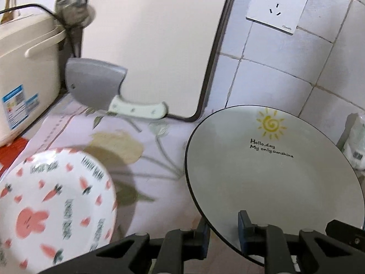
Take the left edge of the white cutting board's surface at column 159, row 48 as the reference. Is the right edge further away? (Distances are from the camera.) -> No
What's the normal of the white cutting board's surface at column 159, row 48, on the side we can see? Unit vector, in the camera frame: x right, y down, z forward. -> [-0.25, 0.45, -0.86]
